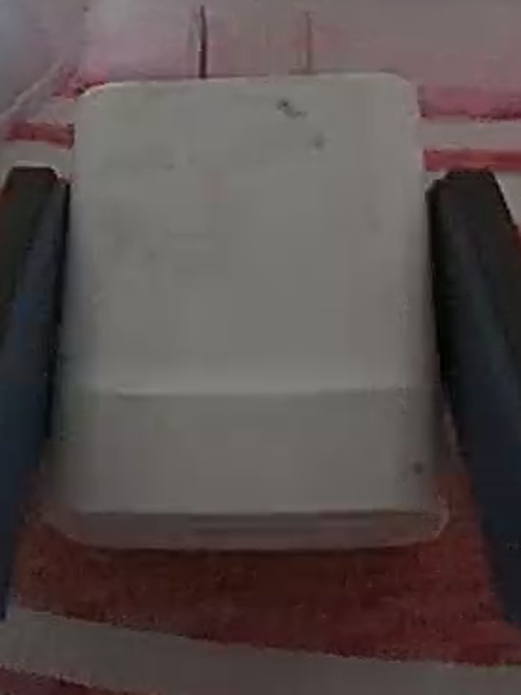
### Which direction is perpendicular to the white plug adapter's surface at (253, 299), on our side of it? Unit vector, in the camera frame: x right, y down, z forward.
x=-0.06, y=-0.32, z=-0.94

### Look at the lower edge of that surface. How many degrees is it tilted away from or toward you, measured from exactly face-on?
toward by 21 degrees

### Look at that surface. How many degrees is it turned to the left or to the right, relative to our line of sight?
left by 4 degrees

